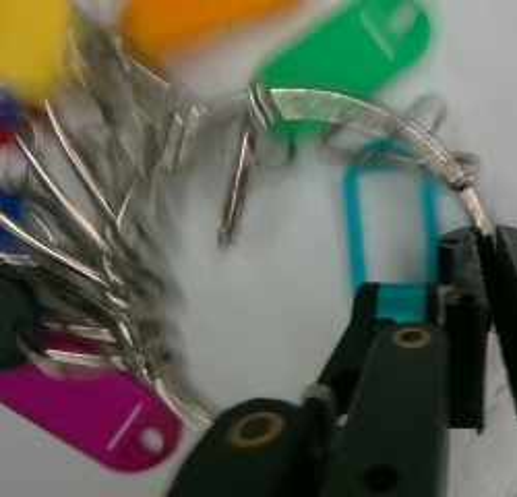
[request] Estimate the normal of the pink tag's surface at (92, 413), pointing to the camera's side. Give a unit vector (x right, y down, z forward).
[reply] (-0.31, 0.15, -0.94)
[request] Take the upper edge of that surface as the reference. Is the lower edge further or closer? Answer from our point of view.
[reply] further
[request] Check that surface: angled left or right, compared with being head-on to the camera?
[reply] left
